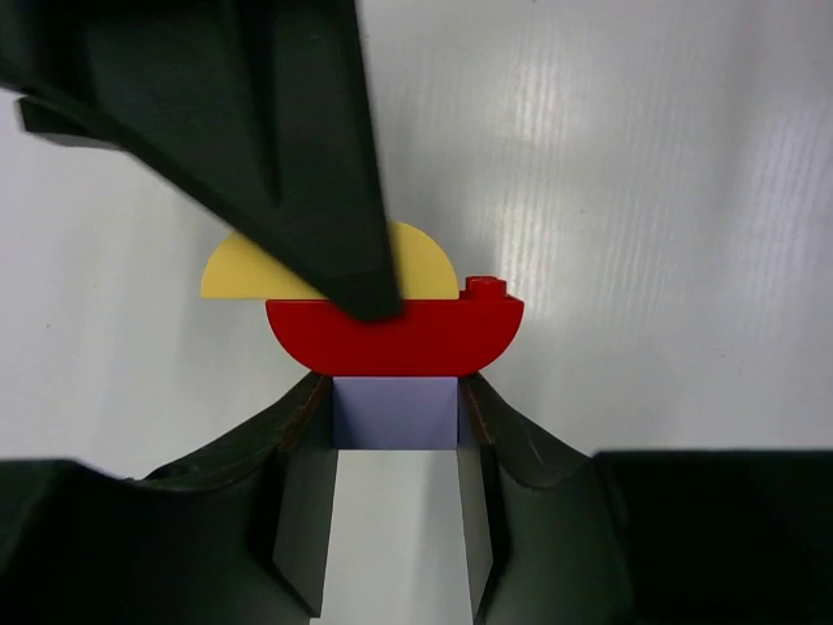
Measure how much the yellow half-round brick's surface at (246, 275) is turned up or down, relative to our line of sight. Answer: down by 6°
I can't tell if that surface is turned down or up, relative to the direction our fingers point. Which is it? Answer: up
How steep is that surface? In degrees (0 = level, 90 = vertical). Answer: 18°
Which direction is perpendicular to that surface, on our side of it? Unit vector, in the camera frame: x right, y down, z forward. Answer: (-0.02, 0.16, -0.99)
